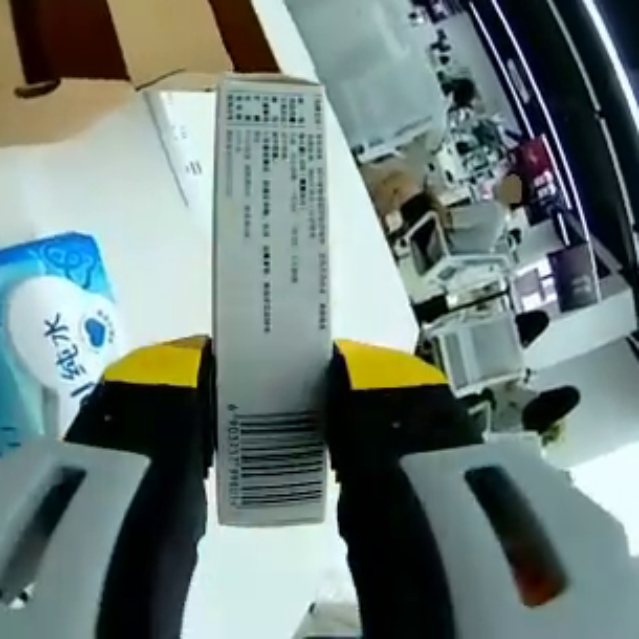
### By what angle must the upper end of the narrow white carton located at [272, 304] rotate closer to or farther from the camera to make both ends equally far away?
turn it farther from the camera by 9°

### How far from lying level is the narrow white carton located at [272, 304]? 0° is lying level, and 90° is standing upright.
15°

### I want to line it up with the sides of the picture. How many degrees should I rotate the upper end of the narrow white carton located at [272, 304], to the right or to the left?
0°

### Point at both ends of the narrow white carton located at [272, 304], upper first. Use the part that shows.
[270, 77] and [270, 525]

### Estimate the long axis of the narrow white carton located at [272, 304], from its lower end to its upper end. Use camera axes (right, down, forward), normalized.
x=-0.01, y=-0.99, z=-0.15

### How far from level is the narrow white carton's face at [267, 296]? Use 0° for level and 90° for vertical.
52°

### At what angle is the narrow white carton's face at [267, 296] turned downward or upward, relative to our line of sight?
downward by 6°

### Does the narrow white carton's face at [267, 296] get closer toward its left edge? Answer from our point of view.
yes

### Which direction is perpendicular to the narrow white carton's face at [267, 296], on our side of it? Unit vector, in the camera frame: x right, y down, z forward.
x=0.26, y=0.14, z=-0.95

